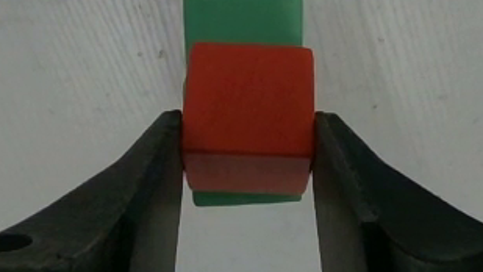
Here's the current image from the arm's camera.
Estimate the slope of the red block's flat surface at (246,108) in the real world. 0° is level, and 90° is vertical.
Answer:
39 degrees.
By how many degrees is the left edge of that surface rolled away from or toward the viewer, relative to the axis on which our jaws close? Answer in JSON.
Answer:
{"direction": "toward", "degrees": 1}
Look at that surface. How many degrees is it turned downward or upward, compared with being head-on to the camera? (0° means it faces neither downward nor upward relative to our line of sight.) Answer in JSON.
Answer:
{"direction": "up", "degrees": 17}
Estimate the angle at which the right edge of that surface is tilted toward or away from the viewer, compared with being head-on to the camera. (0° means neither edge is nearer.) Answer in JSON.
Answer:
{"direction": "none", "degrees": 0}
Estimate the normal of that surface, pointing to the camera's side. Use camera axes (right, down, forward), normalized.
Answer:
x=-0.01, y=-0.25, z=-0.97
